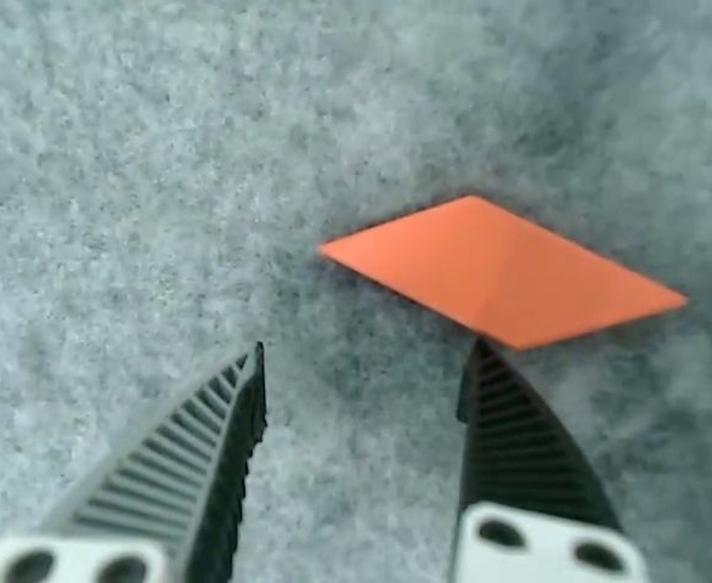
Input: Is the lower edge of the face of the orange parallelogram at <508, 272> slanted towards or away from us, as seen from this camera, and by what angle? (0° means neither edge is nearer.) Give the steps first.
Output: Normal (right, down, forward): (-0.07, 0.10, -0.99)
Result: Away by 4°.
